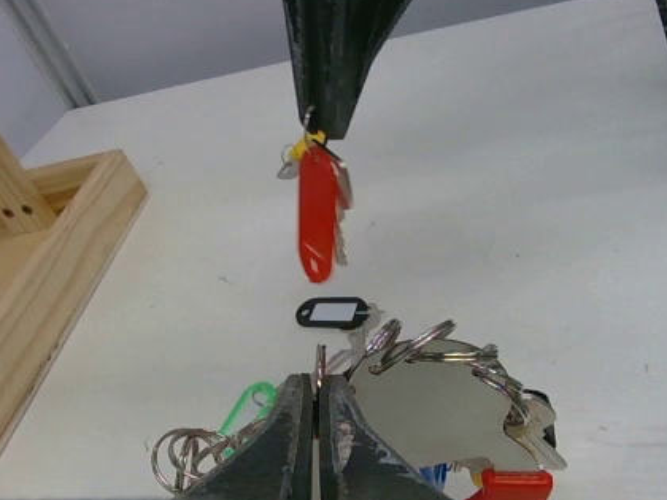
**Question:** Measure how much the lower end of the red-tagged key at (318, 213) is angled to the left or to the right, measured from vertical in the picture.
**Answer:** Right by 2°

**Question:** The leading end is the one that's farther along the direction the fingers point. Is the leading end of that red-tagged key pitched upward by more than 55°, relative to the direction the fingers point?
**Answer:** Yes

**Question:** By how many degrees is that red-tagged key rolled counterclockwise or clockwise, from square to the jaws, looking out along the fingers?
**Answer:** CCW by 2°

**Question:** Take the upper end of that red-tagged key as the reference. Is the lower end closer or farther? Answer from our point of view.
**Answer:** Farther

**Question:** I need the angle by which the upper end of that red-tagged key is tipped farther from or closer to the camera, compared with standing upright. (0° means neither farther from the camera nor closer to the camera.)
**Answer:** Farther by 14°

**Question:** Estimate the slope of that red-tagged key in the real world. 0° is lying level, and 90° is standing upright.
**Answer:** 67°

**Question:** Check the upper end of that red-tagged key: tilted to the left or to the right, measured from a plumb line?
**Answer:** Right

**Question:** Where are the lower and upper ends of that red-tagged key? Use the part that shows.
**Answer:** (321, 281) and (316, 143)

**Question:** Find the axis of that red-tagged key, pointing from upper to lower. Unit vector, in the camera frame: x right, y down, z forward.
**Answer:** (0.03, 0.93, 0.36)

